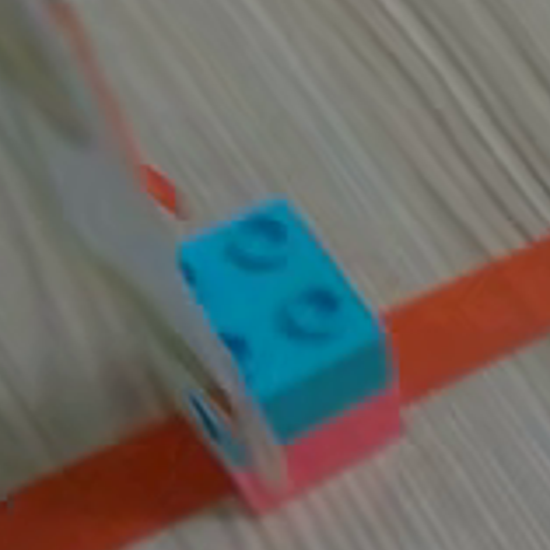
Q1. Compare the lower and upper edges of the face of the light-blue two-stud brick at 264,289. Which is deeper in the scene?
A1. Upper

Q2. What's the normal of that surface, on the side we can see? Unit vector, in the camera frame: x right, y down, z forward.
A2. (-0.09, -0.50, -0.86)

